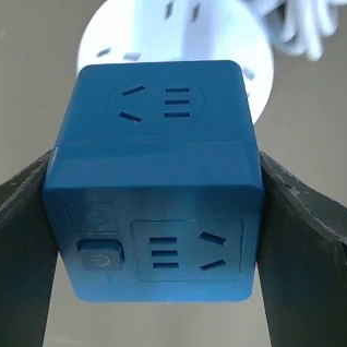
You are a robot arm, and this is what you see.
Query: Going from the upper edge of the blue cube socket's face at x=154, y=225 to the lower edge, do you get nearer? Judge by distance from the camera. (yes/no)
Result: no
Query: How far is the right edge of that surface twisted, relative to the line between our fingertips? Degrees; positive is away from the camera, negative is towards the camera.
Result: -2
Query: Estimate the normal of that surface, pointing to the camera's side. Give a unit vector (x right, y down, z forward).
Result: x=-0.01, y=0.65, z=-0.76
